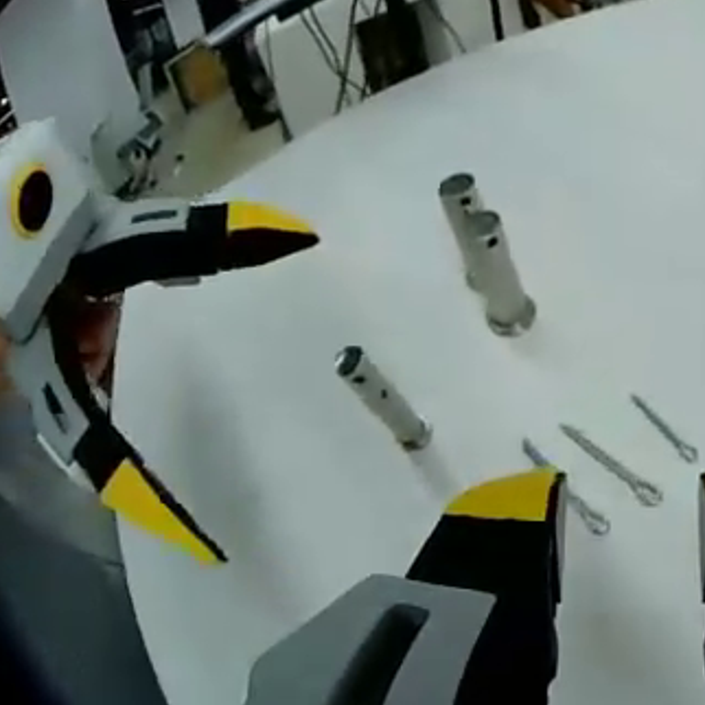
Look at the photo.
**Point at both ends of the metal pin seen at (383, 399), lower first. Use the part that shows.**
(426, 445) and (342, 351)

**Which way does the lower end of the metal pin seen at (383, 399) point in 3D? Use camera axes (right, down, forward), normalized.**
(0.47, 0.56, 0.68)

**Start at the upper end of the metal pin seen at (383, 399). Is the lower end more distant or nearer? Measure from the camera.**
More distant.

